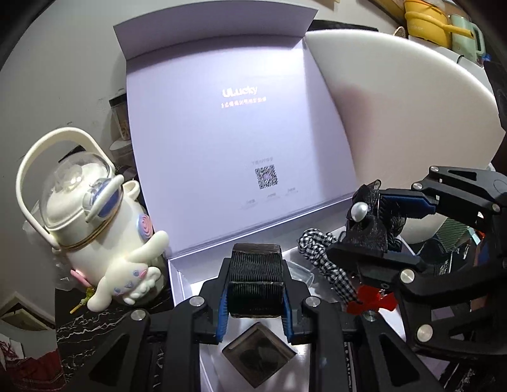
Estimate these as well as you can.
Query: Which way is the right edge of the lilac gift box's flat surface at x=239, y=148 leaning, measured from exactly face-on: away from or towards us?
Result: Away
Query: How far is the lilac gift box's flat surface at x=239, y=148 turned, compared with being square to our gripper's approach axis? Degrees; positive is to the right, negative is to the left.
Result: 13
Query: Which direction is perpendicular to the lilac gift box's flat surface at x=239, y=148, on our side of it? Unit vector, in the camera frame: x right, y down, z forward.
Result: [0.24, -0.01, -0.97]
